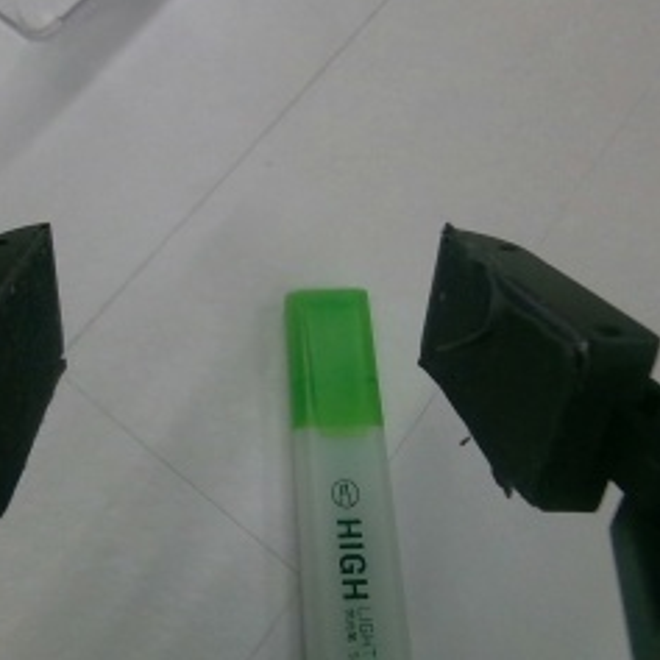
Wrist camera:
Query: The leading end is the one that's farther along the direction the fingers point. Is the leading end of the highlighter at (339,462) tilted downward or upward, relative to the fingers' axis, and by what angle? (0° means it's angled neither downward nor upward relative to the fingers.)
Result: Up by 54°
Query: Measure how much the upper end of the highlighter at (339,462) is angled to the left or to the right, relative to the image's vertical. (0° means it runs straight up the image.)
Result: Left by 6°
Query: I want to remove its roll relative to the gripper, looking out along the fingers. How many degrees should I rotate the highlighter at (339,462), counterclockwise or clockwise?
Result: Turn it CW by 2°
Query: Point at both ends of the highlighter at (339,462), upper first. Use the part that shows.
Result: (322,288) and (358,659)
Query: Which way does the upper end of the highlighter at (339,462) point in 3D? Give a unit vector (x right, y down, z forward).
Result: [-0.09, -0.95, 0.30]
